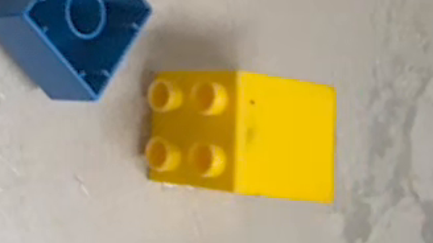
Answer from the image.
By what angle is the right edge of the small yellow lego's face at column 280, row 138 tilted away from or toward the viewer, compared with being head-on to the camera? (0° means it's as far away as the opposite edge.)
50 deg away.

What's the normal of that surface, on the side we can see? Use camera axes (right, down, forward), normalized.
[0.73, 0.02, -0.69]

